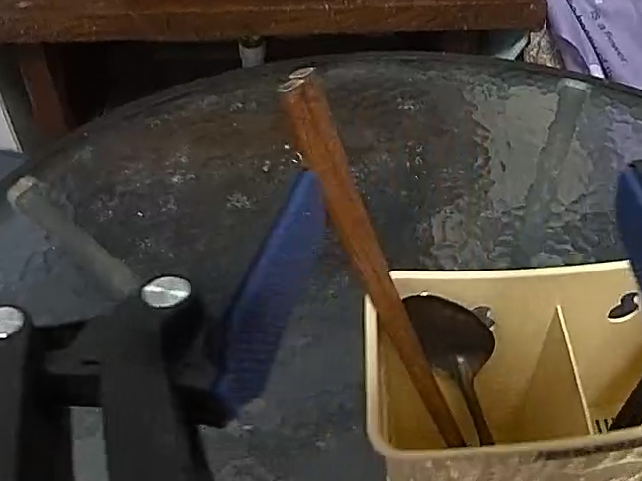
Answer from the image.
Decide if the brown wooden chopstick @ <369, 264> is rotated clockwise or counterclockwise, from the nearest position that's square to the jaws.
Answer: counterclockwise
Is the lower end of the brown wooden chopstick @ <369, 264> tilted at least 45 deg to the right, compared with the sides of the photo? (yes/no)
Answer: no
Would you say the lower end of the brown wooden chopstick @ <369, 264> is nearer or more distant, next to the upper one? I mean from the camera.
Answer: more distant
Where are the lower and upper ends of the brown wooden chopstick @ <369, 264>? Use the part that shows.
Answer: <458, 447> and <293, 72>
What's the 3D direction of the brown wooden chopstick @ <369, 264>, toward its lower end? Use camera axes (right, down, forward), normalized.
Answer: x=0.34, y=0.78, z=0.52
